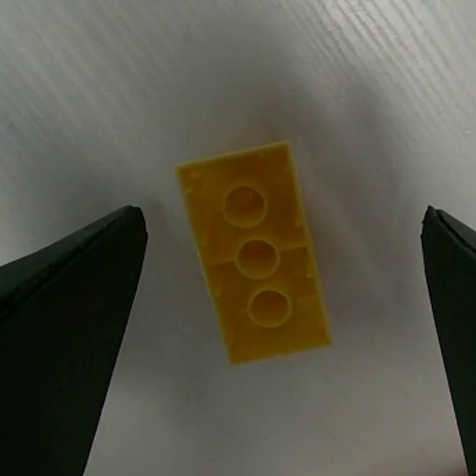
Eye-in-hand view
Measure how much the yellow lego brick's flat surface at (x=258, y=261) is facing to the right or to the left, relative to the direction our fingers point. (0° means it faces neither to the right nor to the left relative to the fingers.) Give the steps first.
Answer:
Normal (right, down, forward): (-0.06, 0.37, -0.93)
Fingers: (0.08, -0.86, 0.51)
Result: 4 degrees right.
